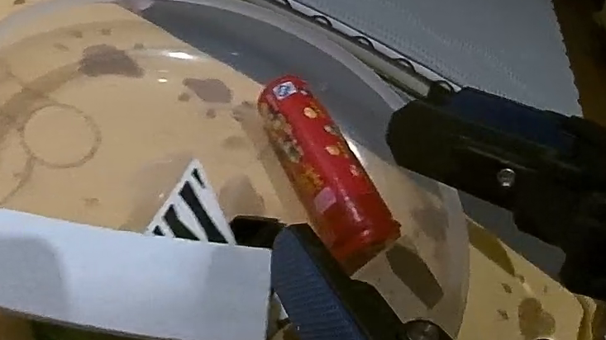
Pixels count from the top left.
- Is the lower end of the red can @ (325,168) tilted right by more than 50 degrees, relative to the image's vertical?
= No.
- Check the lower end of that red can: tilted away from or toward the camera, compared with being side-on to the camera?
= Toward the camera.
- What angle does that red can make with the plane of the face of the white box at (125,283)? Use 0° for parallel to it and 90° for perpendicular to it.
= 7 degrees.
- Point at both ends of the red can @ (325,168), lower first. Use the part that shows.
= (374,259) and (271,79)
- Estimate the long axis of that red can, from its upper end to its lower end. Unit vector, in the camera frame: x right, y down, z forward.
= [0.46, 0.79, -0.41]
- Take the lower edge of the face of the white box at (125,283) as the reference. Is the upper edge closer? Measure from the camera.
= No.
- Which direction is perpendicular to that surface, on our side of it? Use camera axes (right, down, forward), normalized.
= [0.30, -0.46, -0.83]
